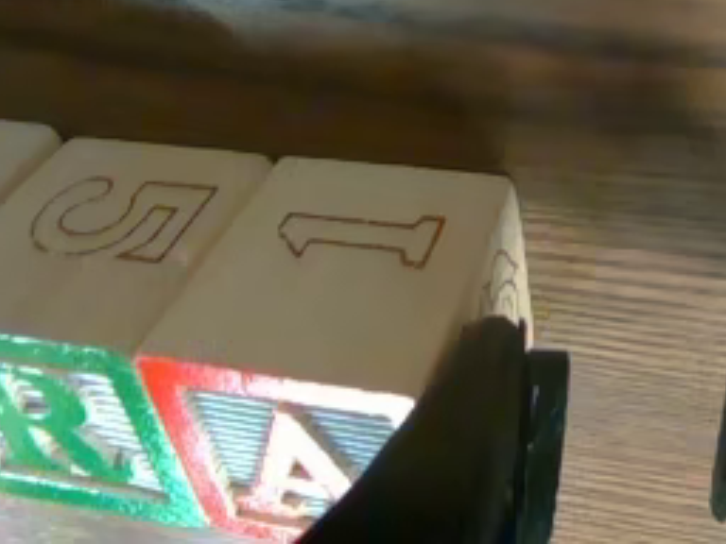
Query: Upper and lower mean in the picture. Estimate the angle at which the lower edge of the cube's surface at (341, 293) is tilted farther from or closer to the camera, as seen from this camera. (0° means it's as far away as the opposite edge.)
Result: 39 degrees closer to the camera.
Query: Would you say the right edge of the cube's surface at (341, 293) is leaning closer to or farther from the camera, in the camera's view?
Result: Closer to the camera.
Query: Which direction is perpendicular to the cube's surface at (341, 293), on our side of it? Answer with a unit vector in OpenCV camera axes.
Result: [-0.21, -0.63, -0.75]
